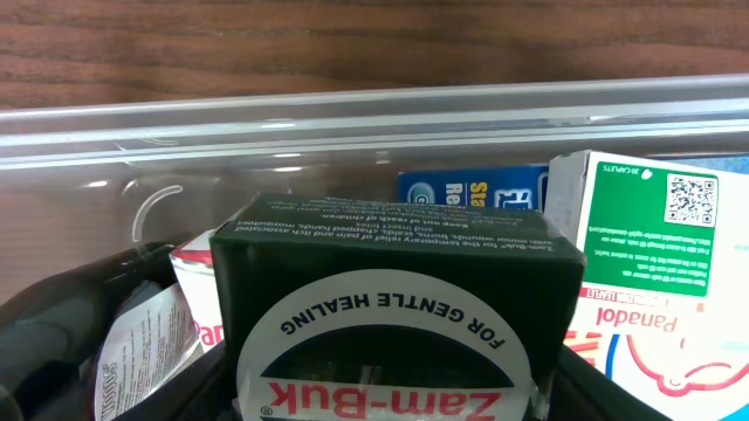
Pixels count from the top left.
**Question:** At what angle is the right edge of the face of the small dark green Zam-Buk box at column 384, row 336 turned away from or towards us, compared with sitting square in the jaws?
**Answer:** Towards us by 2°.

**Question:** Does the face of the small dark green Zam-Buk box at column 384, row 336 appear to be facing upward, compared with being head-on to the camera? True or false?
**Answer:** False.

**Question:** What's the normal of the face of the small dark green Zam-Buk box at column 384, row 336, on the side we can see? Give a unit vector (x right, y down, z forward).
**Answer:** x=-0.04, y=0.31, z=-0.95

